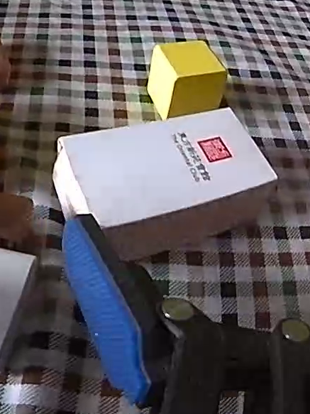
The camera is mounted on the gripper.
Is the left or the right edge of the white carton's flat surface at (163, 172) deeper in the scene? right
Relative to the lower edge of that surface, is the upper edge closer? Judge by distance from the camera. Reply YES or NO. NO
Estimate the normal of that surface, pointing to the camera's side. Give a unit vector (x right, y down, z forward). (0.22, -0.55, -0.81)
